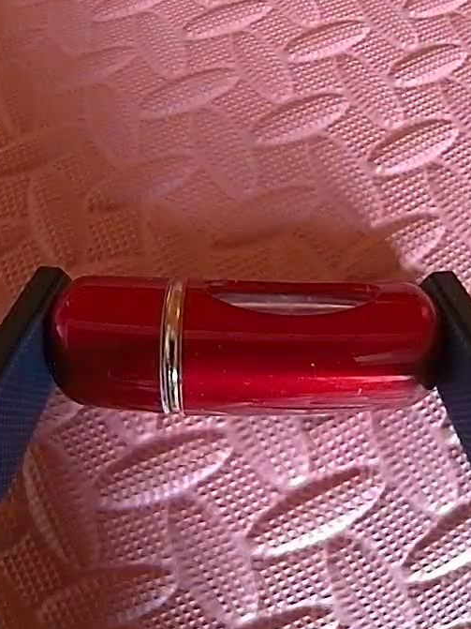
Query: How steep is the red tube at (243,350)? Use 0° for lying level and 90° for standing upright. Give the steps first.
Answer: Ends: left (48,337); right (437,345)
Axis, right to left (right, down, forward): [-1.00, -0.03, -0.02]
Up: [0.00, -0.31, -0.95]
Result: 1 degree
